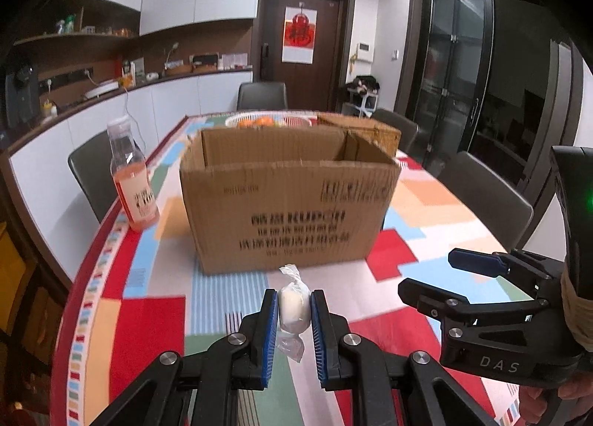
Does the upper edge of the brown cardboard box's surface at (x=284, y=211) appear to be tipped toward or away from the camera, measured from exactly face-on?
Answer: toward
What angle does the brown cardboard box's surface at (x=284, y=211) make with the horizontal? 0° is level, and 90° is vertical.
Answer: 89°
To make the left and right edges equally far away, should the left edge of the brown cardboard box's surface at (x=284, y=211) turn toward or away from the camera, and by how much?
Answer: turn it 12° away from the camera
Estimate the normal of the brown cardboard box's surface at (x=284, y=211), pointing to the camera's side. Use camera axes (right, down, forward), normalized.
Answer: (0.20, 0.60, -0.77)
